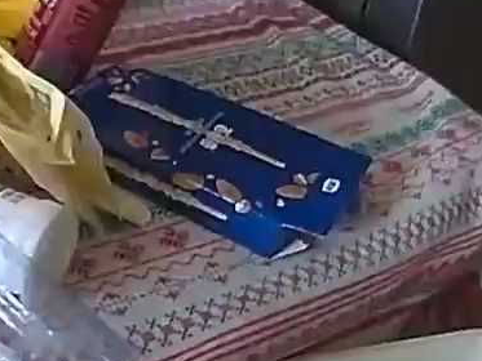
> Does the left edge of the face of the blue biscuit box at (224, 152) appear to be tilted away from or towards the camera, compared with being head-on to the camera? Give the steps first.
Normal (right, down, forward): x=0.17, y=-0.76, z=-0.62
Result: Towards the camera
